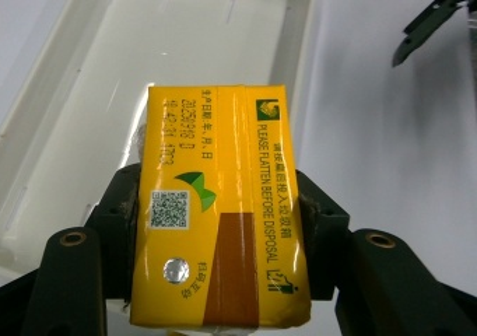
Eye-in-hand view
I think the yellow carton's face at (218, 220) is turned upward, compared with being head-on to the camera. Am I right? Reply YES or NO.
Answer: YES
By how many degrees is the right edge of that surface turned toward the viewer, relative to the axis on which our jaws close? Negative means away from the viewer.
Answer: 2
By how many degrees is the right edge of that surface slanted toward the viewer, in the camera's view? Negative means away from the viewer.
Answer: -5
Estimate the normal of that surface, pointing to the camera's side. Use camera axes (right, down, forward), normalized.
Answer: (0.14, -0.37, -0.92)
